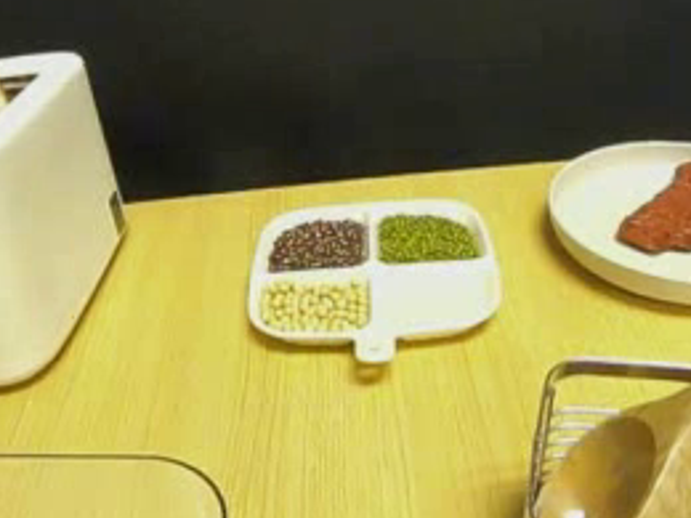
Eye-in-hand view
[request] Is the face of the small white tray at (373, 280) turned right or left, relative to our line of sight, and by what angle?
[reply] left by 8°
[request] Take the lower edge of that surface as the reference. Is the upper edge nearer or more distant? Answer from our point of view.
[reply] more distant
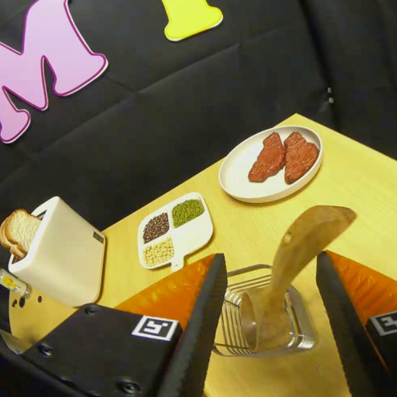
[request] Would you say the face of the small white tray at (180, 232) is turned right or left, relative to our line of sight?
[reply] left
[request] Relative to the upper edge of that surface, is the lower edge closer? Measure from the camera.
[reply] yes
